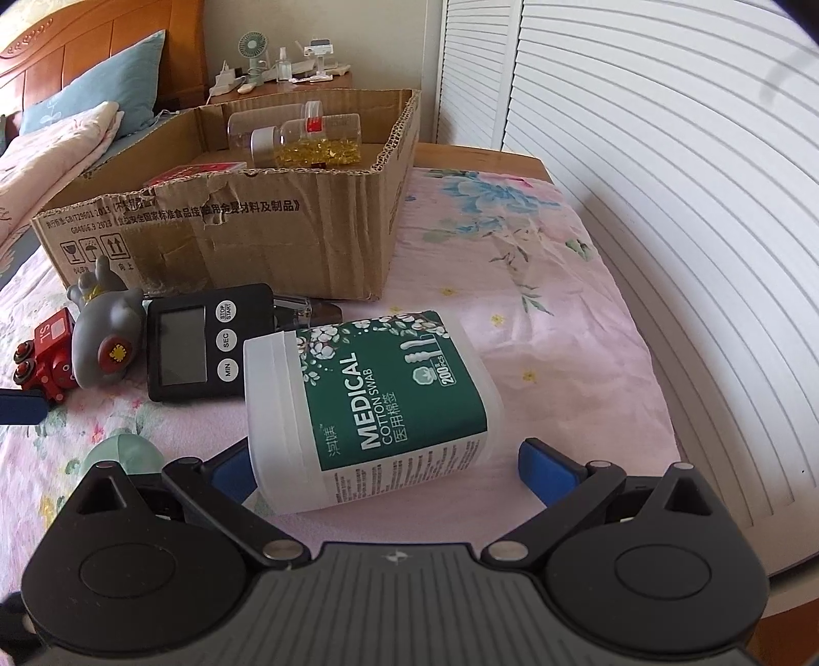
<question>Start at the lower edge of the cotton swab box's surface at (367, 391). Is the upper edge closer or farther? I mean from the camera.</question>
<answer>farther</answer>
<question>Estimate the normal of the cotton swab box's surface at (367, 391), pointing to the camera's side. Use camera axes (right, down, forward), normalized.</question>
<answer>x=0.07, y=-0.68, z=-0.73</answer>
